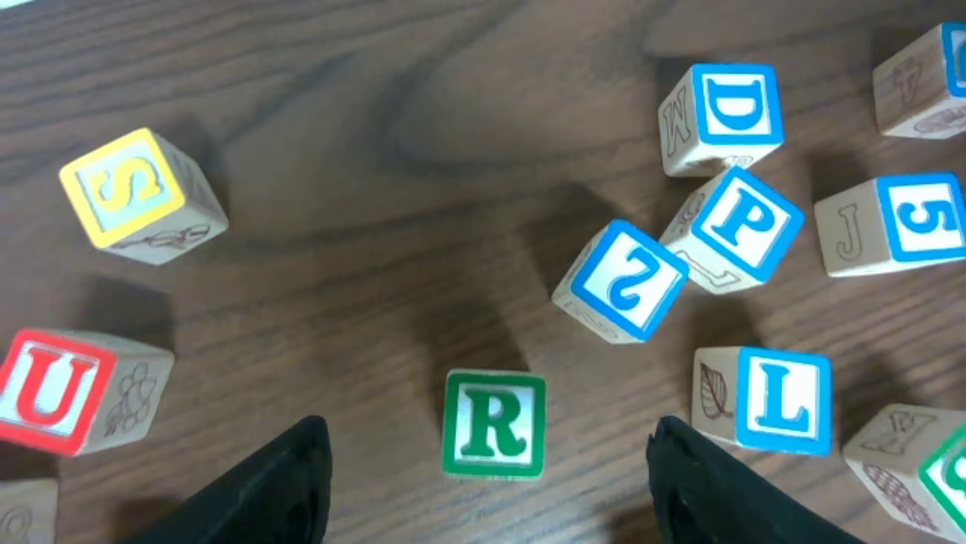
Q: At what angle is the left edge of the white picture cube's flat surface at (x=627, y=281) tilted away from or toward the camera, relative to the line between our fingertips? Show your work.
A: Normal (right, down, forward): (0.05, -0.16, -0.99)
Line between the fingertips: (1.00, 0.01, -0.01)
Result: toward by 3°
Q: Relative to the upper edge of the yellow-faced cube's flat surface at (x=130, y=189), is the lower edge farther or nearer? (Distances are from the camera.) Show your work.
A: Normal (right, down, forward): (0.04, -0.16, -0.99)
Result: nearer
